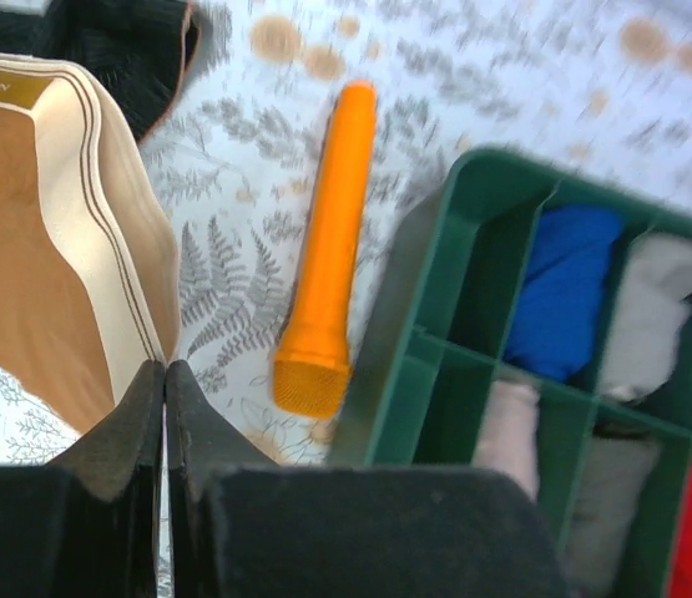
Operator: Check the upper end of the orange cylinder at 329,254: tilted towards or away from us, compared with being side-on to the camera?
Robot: away
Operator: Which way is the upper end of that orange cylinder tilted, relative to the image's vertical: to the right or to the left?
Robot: right
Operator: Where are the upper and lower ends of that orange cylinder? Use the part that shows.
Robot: 359,80 and 301,416
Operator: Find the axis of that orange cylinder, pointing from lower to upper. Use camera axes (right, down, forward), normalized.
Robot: (0.15, -0.94, 0.32)
